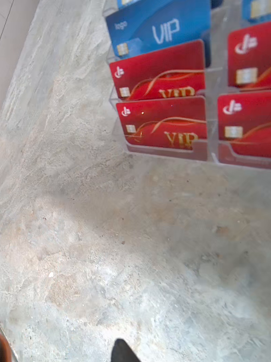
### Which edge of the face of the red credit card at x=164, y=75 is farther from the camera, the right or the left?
the left edge

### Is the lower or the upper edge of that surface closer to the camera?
the upper edge

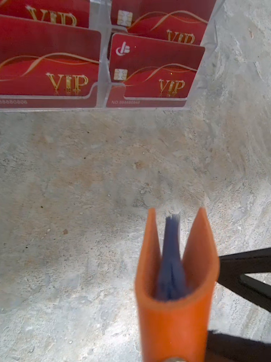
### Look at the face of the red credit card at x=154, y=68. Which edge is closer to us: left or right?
the left edge

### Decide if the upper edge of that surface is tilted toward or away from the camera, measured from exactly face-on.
toward the camera

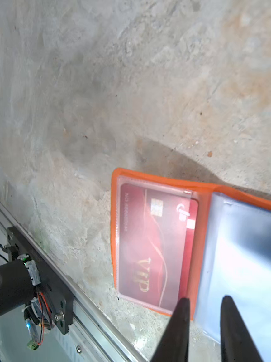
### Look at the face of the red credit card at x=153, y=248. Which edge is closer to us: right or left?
the right edge

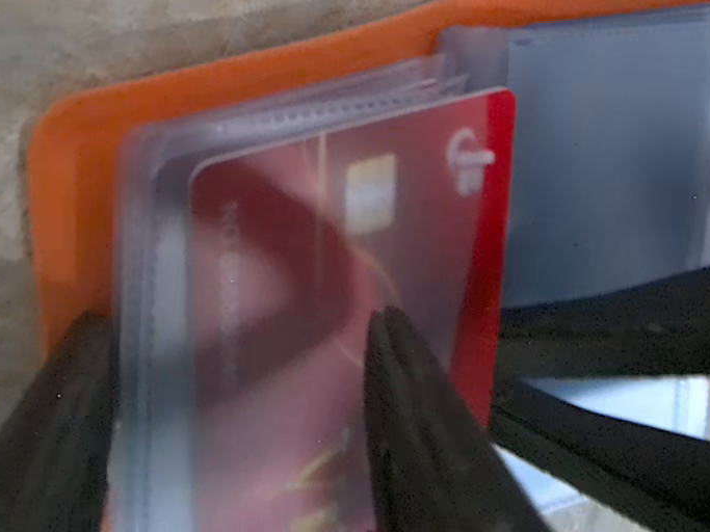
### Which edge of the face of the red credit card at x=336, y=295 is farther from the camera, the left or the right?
the right edge

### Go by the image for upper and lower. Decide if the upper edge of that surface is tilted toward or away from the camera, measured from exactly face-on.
toward the camera

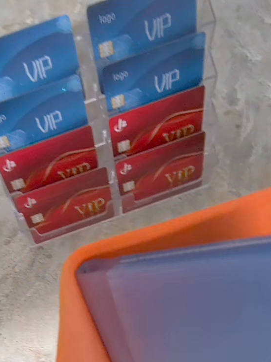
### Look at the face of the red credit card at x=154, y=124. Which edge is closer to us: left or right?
the left edge

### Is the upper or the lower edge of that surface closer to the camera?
the upper edge

